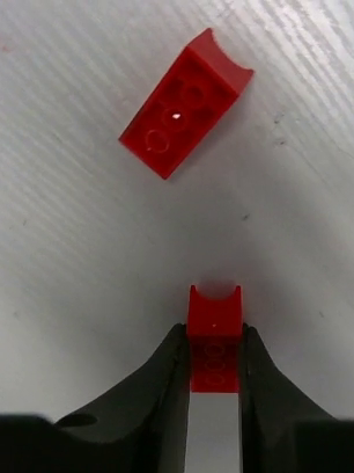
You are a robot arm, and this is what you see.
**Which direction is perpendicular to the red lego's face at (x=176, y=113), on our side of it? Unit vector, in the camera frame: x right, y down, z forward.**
x=-0.30, y=0.54, z=-0.78

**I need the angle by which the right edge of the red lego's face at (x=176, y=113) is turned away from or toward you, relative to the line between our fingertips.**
Toward by 11 degrees.

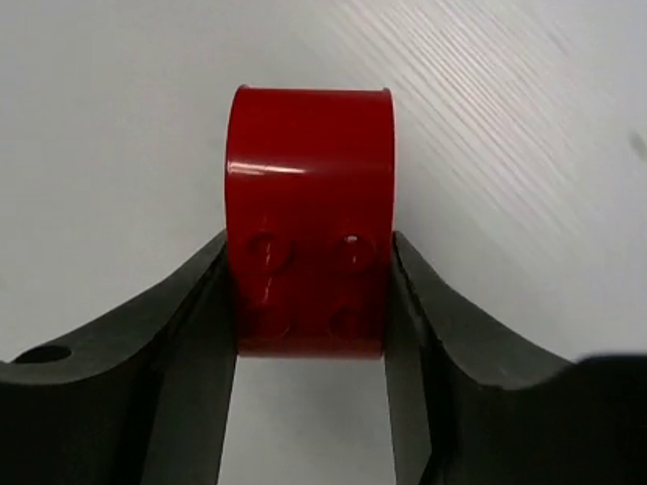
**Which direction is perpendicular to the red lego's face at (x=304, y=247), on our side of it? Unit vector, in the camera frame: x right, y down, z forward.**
x=0.03, y=0.35, z=-0.94

